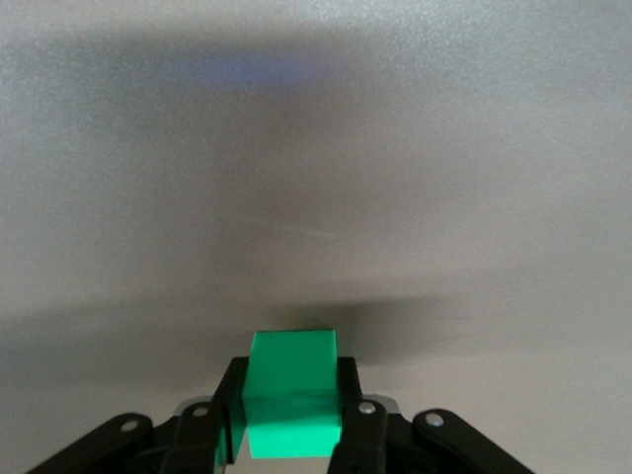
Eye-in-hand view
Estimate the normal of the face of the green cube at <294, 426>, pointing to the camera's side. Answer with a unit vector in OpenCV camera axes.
x=-0.01, y=0.35, z=-0.94
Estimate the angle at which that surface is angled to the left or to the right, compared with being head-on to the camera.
5° left
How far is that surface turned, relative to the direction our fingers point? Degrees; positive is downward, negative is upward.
14
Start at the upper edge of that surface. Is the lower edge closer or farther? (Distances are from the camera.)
Farther
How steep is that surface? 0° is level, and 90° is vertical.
4°
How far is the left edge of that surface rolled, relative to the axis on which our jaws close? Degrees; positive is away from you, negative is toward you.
1
